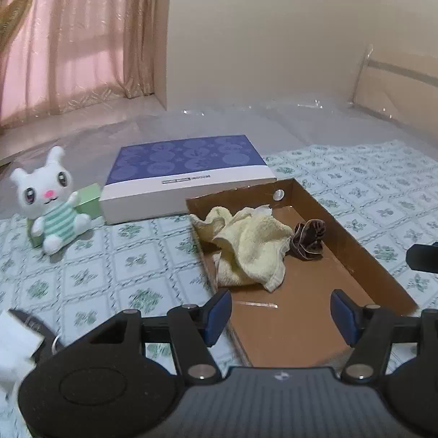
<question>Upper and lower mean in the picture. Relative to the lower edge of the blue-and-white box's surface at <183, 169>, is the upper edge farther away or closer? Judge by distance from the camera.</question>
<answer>farther away</answer>
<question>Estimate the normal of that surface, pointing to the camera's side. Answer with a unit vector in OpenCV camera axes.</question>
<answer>x=-0.04, y=-0.80, z=-0.60</answer>
